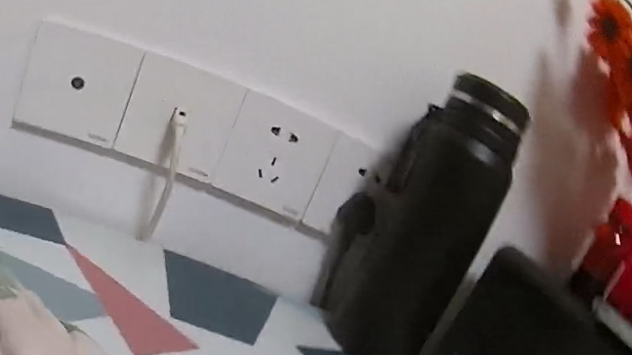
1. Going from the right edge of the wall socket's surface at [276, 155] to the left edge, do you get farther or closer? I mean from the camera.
Closer.
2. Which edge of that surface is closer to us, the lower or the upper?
The upper edge.
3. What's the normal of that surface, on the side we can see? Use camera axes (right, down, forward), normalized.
x=0.27, y=0.23, z=-0.94
